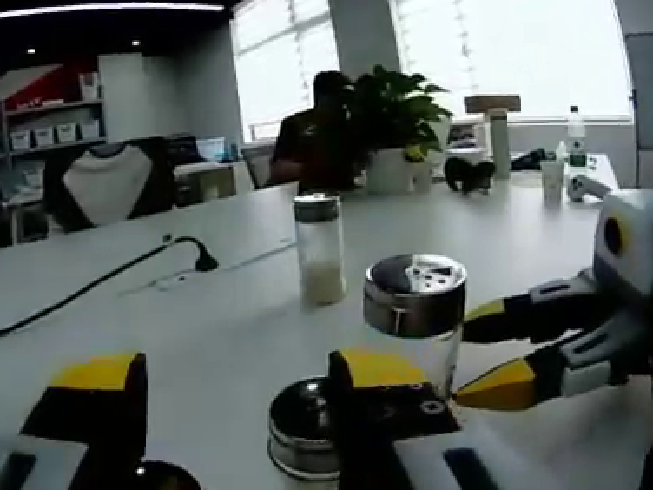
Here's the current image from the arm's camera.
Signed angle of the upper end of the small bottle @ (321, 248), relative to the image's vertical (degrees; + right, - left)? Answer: -6
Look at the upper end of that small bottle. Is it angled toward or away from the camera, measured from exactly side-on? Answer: Toward
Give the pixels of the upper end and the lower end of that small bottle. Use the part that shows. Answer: (314, 193) and (327, 303)
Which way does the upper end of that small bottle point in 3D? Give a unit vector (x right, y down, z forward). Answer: x=-0.11, y=-0.94, z=-0.31
